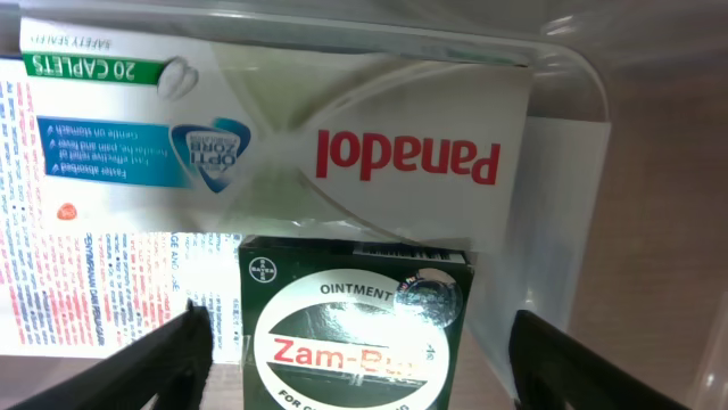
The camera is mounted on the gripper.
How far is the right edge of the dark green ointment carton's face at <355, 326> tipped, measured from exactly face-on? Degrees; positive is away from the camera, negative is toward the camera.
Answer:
2
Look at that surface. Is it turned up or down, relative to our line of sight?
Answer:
Down.
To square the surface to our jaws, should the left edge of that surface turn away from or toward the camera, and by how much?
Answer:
Turn it away from the camera by 3 degrees.
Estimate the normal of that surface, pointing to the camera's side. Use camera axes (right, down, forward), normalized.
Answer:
(0.05, 0.26, -0.97)
